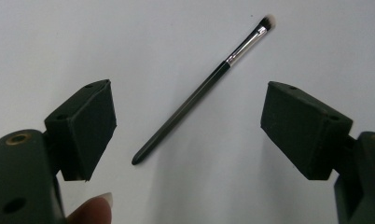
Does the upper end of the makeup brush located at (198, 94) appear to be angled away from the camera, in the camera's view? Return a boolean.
True
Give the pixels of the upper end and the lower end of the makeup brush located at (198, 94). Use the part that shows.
(273, 16) and (132, 164)
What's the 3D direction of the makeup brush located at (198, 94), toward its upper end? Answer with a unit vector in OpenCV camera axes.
(0.68, -0.72, 0.12)
